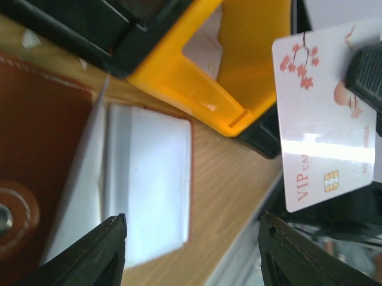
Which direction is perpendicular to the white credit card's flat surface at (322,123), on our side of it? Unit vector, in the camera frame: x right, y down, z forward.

(0.17, 0.32, -0.93)

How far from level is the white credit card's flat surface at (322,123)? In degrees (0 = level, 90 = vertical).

48 degrees

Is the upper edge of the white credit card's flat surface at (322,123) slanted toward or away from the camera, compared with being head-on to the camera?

toward

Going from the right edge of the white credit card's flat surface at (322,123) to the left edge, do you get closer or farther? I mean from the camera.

closer

